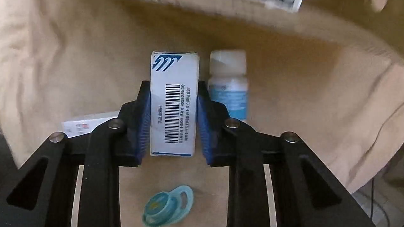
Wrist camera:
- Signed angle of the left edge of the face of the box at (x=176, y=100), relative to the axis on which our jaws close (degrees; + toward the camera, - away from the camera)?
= -6
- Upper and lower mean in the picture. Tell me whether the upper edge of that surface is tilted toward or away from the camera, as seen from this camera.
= Toward.
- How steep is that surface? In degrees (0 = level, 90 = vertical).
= 6 degrees.
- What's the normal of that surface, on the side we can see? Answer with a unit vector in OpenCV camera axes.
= [0.06, 0.22, -0.97]
